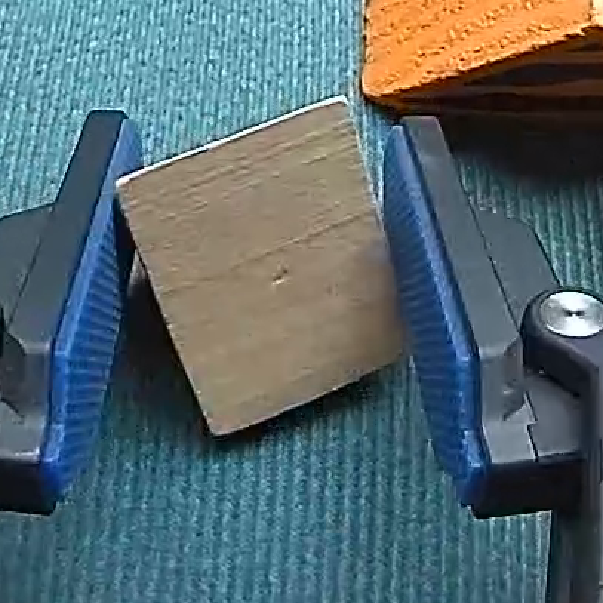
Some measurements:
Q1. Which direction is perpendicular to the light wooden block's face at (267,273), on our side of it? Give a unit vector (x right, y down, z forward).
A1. (0.27, 0.31, -0.91)

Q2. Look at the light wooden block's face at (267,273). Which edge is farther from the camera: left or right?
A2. Right

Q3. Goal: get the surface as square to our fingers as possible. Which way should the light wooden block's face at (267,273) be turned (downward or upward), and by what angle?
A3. Turn it 22 degrees down

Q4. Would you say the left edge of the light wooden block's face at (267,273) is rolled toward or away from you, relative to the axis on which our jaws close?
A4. Toward

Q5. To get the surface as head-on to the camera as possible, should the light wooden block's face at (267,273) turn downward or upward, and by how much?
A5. Turn it 17 degrees up

